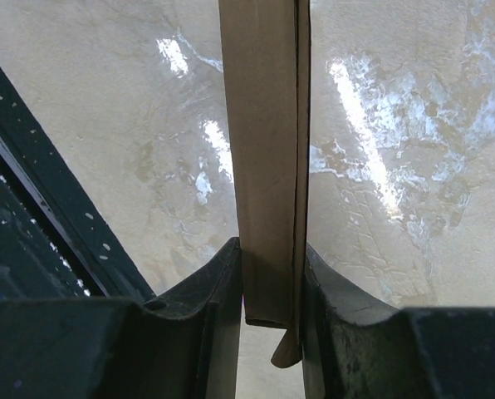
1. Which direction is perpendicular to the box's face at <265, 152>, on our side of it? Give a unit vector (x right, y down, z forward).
[-0.20, 0.32, -0.92]
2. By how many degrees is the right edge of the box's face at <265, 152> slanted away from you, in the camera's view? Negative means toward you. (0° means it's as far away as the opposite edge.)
-9
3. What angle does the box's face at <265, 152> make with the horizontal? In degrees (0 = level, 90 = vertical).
5°
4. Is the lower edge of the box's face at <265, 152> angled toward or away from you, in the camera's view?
away
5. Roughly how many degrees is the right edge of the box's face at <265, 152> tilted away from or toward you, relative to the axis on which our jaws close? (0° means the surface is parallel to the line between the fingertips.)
toward by 8°
